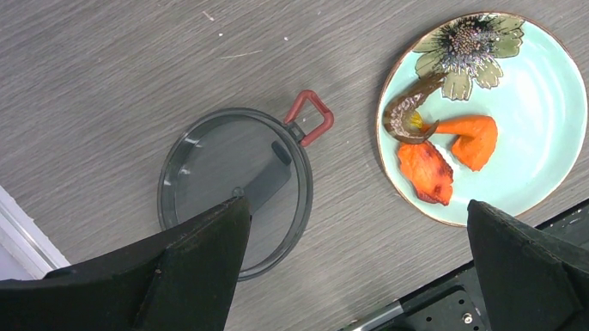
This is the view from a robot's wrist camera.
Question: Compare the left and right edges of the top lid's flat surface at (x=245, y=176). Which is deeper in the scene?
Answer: the left edge

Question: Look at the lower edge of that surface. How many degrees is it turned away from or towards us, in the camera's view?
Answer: 19° away from us

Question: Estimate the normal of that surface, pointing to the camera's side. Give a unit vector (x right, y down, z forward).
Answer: [-0.08, 0.29, -0.95]

